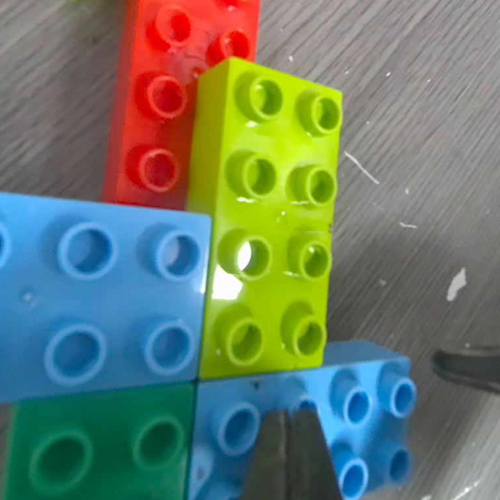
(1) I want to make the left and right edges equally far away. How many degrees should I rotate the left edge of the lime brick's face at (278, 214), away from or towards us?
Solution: Turn it 29 deg away from us.
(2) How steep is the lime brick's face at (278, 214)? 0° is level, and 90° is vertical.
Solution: 8 deg.
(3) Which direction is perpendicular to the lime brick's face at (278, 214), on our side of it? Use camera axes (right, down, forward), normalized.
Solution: [0.43, 0.06, -0.90]
